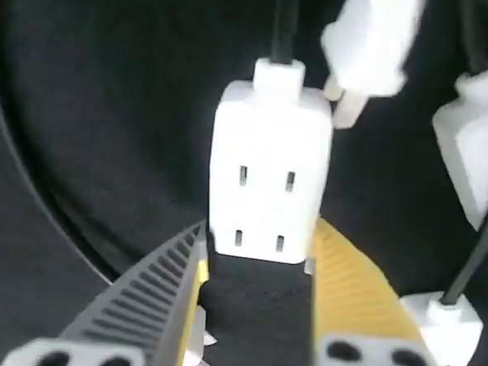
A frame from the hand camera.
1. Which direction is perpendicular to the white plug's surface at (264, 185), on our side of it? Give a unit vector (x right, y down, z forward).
x=-0.09, y=0.57, z=-0.82
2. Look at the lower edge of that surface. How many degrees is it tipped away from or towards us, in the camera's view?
35 degrees away
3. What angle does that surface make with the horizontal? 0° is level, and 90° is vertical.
10 degrees
